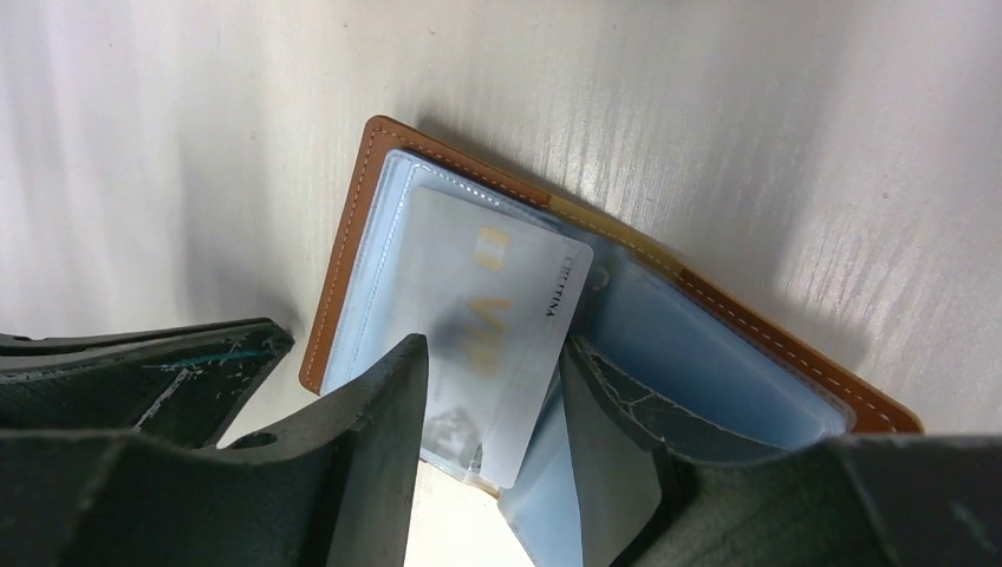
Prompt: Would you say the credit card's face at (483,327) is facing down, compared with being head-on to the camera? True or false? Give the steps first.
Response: Normal (right, down, forward): (-0.35, 0.25, -0.90)
Result: true

